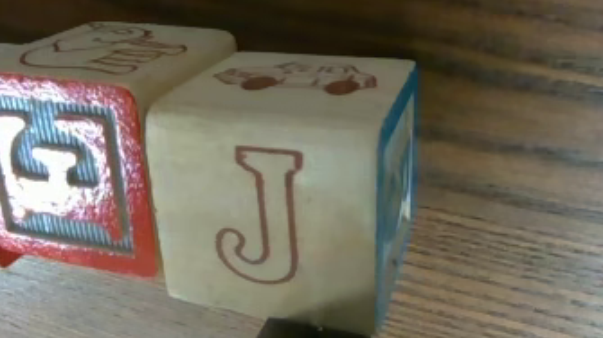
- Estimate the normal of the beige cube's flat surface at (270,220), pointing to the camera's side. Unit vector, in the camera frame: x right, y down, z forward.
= [-0.28, 0.43, -0.86]
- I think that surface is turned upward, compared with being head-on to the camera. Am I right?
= no
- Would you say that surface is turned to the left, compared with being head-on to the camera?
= yes
